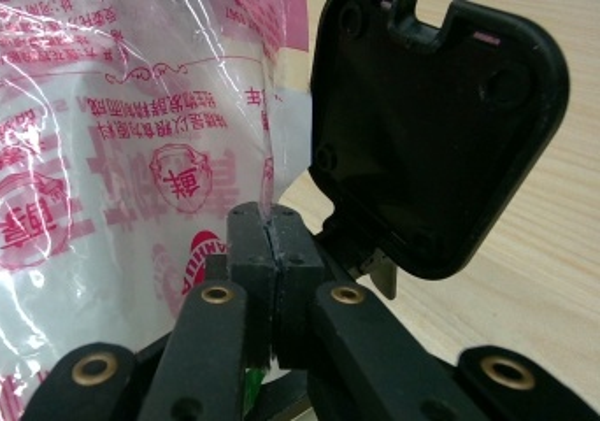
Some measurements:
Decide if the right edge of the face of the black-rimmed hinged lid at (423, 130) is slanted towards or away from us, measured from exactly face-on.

Towards

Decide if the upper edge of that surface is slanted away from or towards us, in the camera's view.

Towards

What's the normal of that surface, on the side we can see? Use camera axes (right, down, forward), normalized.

x=-0.84, y=0.30, z=-0.46

